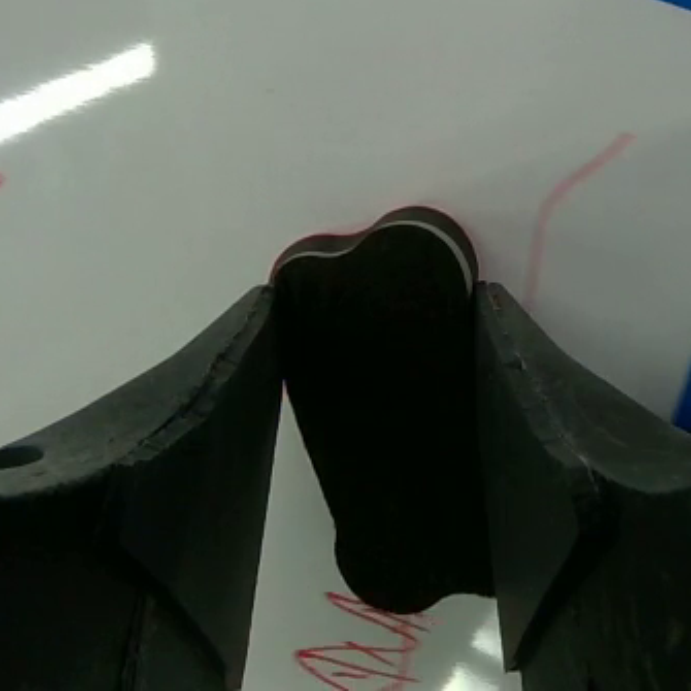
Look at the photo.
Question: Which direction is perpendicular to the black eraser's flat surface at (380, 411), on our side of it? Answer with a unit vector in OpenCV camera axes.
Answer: (-0.20, 0.36, -0.91)

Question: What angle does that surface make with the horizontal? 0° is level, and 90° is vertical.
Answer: 45 degrees.

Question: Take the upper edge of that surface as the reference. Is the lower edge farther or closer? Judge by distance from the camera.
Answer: Farther.

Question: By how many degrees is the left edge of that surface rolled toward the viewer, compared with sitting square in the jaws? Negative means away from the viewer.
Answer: -7

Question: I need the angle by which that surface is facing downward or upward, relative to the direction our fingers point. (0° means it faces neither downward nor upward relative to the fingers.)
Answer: Upward by 39 degrees.

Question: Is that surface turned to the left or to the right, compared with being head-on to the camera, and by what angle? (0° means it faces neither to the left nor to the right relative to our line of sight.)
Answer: To the left by 10 degrees.

